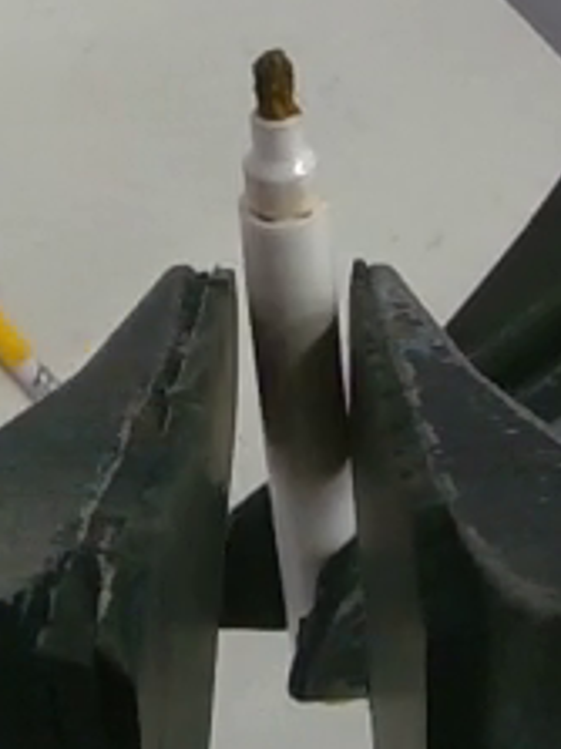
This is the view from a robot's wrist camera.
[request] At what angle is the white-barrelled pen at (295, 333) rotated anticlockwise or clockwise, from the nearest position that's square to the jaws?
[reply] 5° anticlockwise
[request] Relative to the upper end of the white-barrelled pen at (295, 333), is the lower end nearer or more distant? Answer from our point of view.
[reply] More distant
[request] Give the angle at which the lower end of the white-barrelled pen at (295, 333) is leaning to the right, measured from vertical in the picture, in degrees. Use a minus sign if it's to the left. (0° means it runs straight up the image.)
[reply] 5
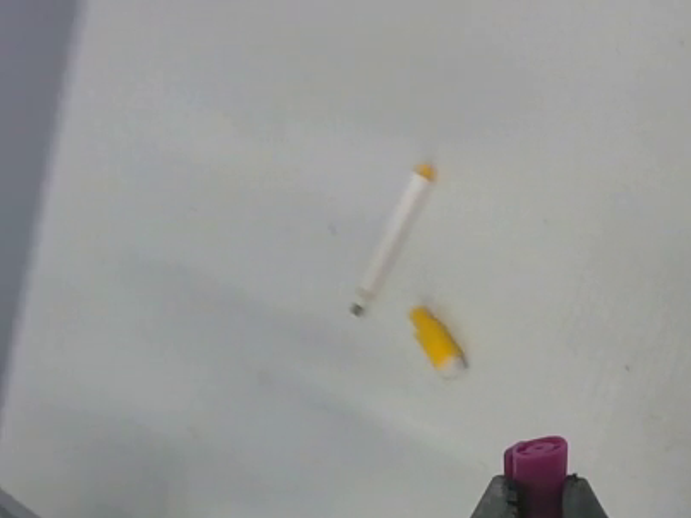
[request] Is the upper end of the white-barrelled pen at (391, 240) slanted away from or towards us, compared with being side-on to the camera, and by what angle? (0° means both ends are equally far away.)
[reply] 7° towards us
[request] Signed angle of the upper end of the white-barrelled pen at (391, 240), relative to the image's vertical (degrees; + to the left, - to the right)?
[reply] -27
